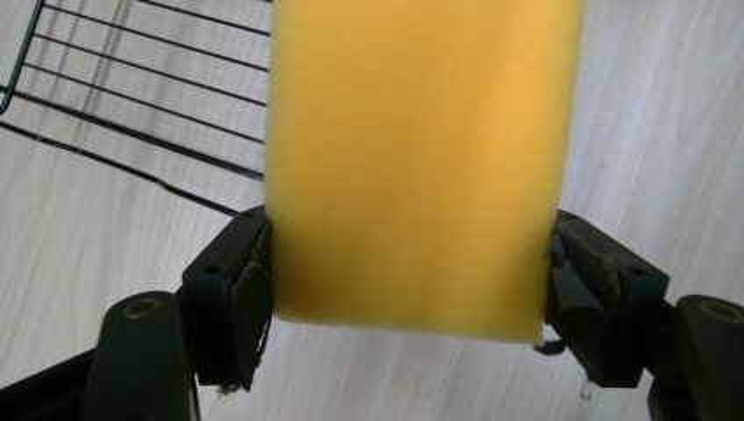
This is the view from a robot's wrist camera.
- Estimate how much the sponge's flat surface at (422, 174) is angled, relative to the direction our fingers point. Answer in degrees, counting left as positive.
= 5
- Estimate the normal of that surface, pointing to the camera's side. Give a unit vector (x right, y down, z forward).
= (-0.08, 0.14, -0.99)
